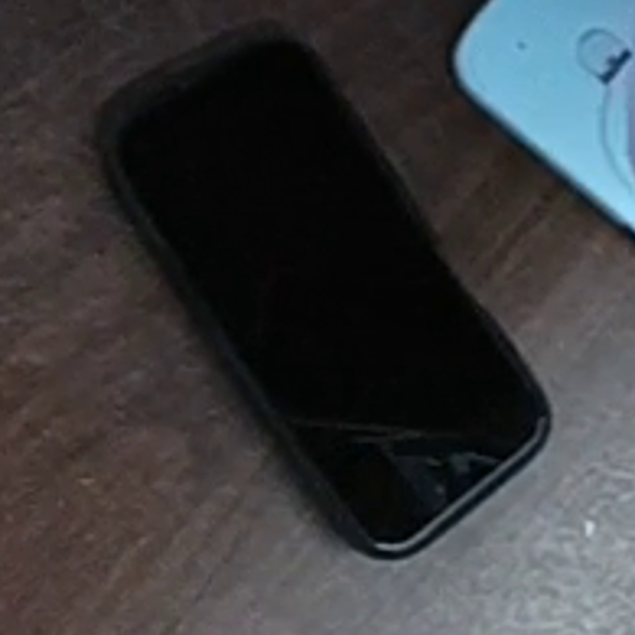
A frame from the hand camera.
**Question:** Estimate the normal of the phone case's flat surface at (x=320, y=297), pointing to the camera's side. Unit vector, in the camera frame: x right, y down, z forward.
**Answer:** (0.23, -0.17, -0.96)

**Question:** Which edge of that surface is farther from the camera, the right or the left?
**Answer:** Right

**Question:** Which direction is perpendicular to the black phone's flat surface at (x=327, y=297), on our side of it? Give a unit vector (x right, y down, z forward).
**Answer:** (0.23, -0.17, -0.96)

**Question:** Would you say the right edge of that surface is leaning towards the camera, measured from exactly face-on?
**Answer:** No

